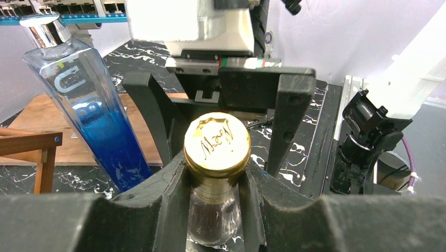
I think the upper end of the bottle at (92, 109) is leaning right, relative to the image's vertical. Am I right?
Nope.

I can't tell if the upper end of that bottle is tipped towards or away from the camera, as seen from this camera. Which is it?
Towards.

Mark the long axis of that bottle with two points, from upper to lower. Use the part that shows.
(37, 14) and (136, 184)

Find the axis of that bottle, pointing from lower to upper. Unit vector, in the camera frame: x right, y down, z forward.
[-0.05, -0.72, -0.70]

